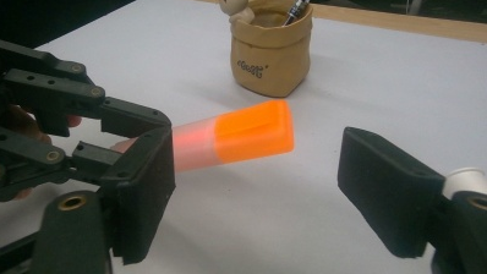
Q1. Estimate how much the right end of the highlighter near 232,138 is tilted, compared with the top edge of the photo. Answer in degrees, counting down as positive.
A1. -12

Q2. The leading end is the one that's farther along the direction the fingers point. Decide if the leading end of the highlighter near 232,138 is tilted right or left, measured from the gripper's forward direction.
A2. left

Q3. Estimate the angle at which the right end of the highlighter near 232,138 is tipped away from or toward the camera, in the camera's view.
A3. 25° toward the camera

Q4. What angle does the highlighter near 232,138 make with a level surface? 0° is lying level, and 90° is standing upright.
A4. 18°

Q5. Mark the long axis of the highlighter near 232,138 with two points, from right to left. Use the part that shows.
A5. 293,124 and 170,151

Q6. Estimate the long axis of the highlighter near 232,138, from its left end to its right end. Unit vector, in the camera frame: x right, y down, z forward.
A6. (0.91, -0.20, -0.36)

